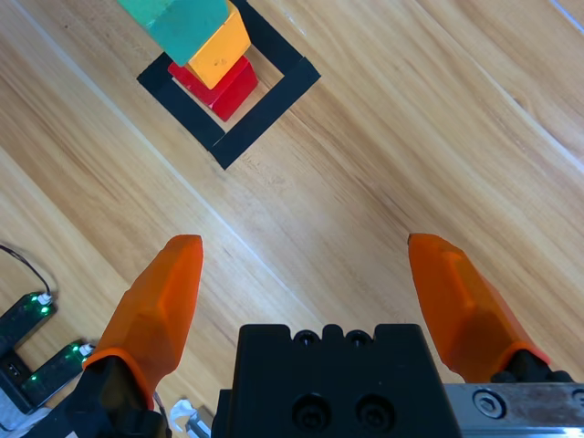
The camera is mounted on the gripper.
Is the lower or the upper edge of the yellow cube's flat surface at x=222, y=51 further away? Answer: the lower edge
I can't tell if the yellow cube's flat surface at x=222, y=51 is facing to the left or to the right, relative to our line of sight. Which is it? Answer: to the right
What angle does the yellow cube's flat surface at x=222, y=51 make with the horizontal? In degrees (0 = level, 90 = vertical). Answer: 85°
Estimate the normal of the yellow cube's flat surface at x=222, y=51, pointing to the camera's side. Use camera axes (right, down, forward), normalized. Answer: [0.70, 0.70, -0.13]
